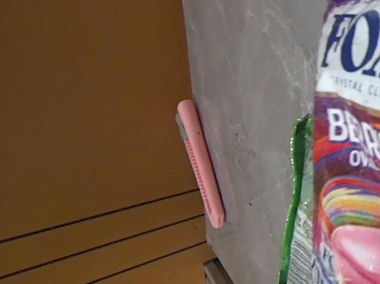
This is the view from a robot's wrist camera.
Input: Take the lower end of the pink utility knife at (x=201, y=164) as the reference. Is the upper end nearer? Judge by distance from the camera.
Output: No
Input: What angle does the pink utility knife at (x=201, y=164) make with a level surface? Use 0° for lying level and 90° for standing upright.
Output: 1°
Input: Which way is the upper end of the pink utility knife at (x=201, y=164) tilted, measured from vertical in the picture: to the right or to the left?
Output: Left
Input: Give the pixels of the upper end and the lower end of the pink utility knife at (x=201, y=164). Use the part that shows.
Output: (x=183, y=100) and (x=219, y=227)
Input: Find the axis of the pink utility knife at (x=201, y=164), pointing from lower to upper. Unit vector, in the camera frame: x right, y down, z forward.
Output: x=-0.23, y=-0.87, z=0.44
